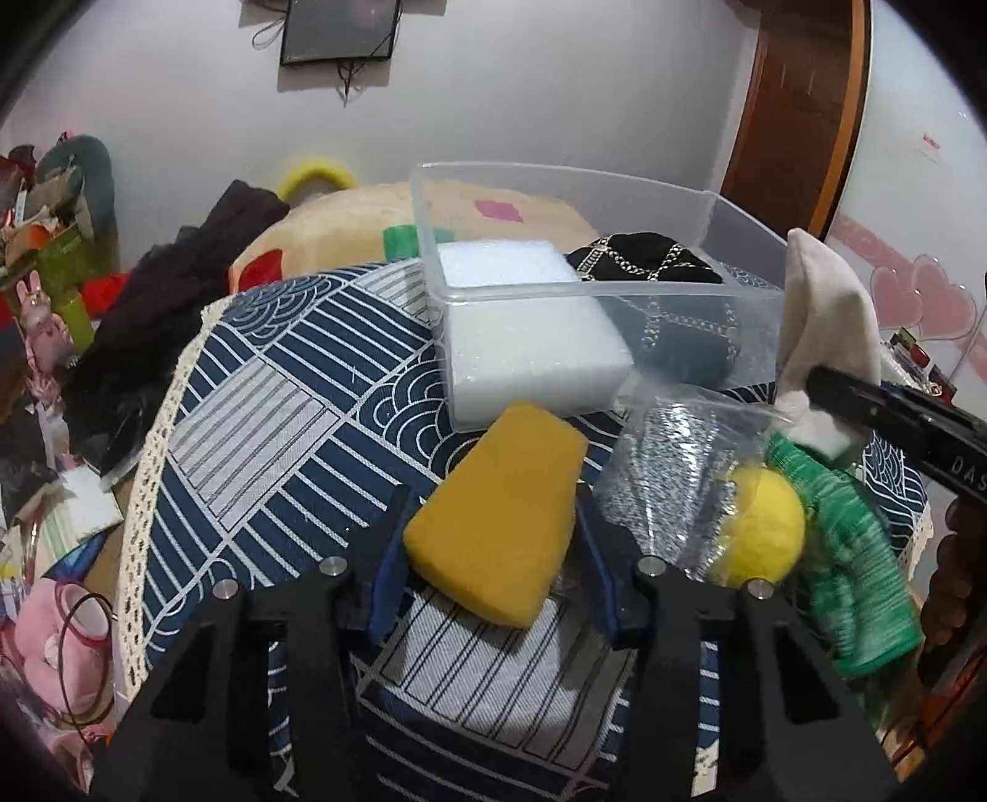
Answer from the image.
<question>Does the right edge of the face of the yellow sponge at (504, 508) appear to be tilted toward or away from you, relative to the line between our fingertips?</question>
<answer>Away.</answer>
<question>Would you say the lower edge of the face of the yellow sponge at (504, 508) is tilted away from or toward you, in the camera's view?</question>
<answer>Toward.</answer>
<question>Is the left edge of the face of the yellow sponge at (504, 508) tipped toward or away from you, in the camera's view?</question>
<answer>Toward.</answer>
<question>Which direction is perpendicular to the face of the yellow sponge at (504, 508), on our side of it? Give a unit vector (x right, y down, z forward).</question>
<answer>(0.19, -0.66, -0.73)</answer>
